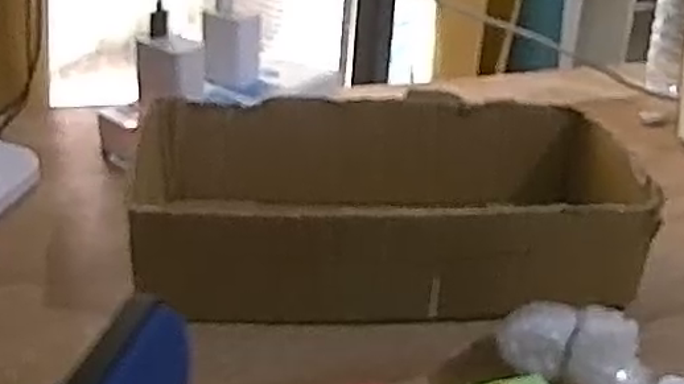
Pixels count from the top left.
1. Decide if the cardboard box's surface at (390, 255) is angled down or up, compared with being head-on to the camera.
Down.
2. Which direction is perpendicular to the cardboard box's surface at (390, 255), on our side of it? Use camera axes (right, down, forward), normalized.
(0.06, 0.58, -0.81)
